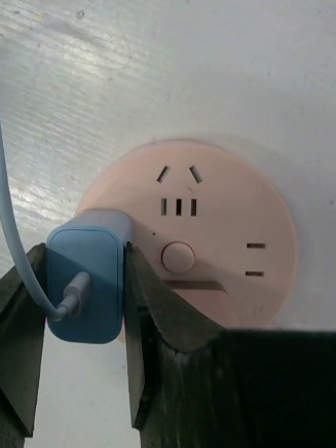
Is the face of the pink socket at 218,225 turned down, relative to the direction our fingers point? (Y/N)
N

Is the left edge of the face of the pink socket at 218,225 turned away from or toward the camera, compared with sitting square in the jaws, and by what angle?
Away from the camera by 7 degrees.

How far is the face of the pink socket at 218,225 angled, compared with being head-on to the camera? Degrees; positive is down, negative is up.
12

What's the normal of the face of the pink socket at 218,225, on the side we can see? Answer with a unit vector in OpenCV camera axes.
x=0.04, y=0.19, z=-0.98

